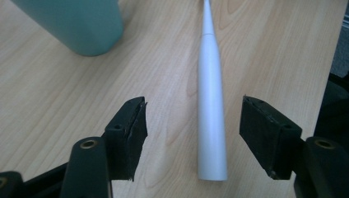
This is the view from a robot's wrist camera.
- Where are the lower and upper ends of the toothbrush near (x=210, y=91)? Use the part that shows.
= (x=212, y=180) and (x=207, y=0)
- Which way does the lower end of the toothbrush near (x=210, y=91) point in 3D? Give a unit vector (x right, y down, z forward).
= [-0.05, 0.94, -0.34]
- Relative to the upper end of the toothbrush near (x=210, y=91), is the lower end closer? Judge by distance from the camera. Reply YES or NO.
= YES
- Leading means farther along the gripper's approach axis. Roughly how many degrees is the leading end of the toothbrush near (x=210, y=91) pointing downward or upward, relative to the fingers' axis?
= Up by 51 deg
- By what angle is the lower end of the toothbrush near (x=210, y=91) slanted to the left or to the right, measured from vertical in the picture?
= Right by 1 deg
